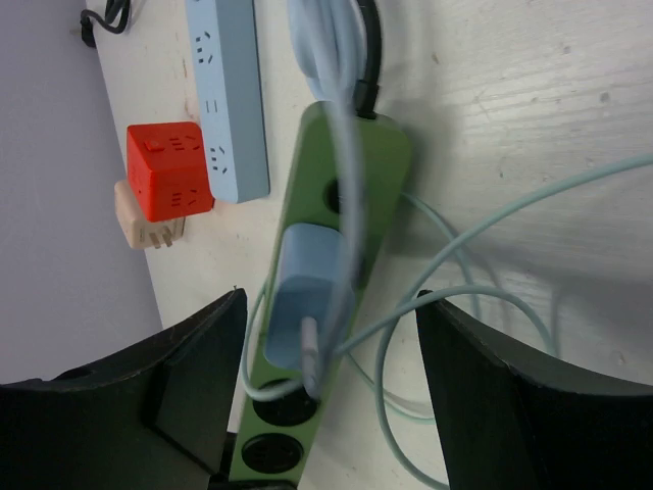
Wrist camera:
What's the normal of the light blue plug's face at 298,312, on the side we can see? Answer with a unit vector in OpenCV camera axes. (0.03, 0.32, -0.95)
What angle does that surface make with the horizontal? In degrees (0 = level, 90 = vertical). 53°.
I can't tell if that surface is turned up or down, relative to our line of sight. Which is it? Down.
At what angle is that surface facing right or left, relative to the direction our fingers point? Right by 3°.
